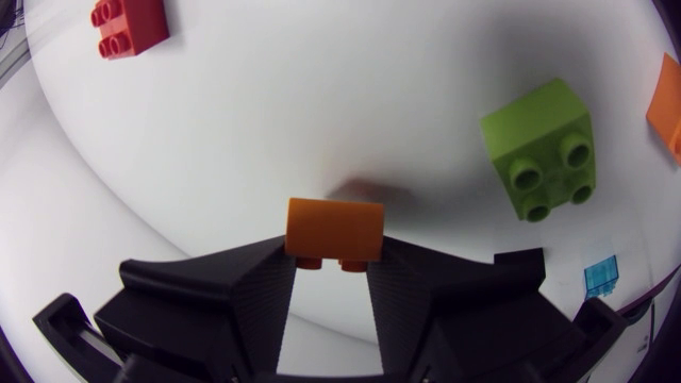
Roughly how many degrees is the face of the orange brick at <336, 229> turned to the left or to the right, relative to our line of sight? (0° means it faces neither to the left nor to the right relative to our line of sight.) 3 degrees right
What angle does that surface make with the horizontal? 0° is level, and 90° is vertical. 59 degrees
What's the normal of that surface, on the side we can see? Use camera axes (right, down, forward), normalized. [0.07, -0.09, -0.99]
